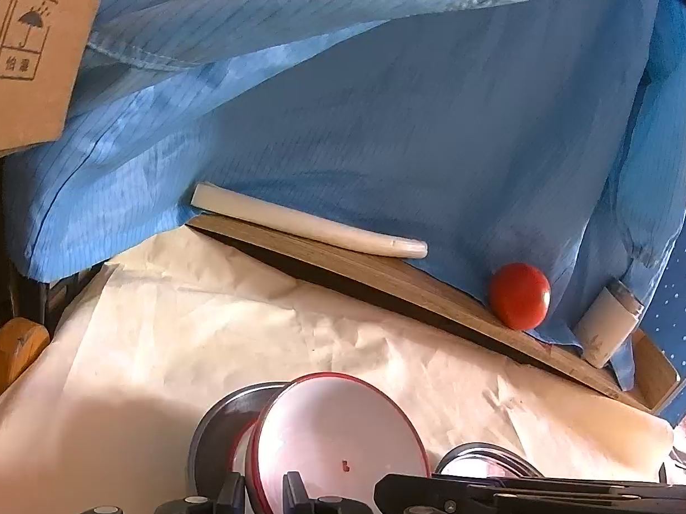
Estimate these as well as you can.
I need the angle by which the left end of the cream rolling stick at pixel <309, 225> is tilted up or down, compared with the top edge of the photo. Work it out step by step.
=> Ends: left <192, 199>; right <424, 260>
Result: Up by 15°
